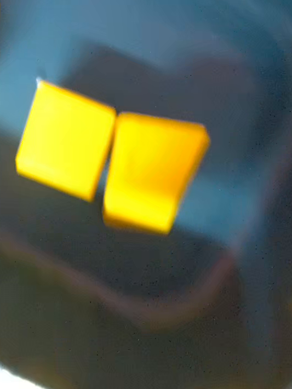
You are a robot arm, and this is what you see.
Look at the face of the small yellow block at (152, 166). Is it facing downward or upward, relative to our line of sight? down
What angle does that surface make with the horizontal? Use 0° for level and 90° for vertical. 7°
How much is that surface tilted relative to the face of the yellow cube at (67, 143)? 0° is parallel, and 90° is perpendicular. 5°
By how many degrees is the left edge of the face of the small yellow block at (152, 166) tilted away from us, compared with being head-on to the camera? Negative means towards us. -3
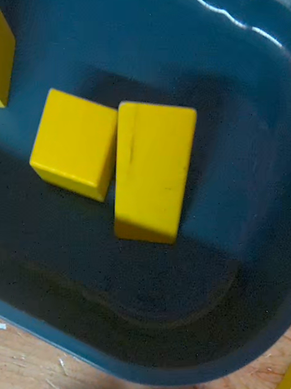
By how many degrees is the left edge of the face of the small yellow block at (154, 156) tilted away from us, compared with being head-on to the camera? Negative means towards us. 2
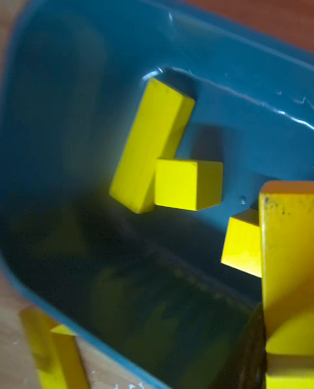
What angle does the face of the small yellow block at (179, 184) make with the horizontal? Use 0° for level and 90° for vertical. 2°
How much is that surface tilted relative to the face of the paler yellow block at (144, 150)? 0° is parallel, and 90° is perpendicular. 1°
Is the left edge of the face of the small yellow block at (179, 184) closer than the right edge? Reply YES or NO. NO
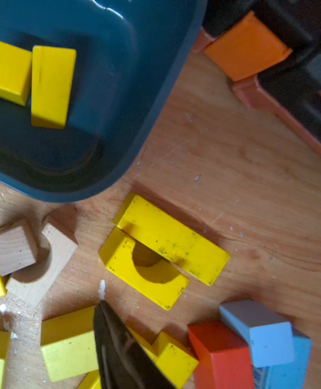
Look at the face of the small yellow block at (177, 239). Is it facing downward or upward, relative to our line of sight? down
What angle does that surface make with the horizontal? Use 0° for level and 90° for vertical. 1°
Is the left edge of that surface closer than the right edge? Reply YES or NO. YES
